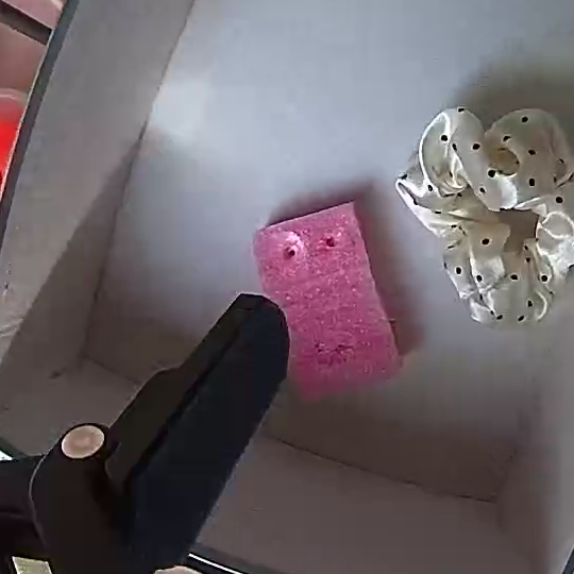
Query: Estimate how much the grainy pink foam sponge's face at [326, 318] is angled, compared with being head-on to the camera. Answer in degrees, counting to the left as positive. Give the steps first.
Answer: Normal (right, down, forward): x=-0.15, y=0.19, z=-0.97
Result: 5
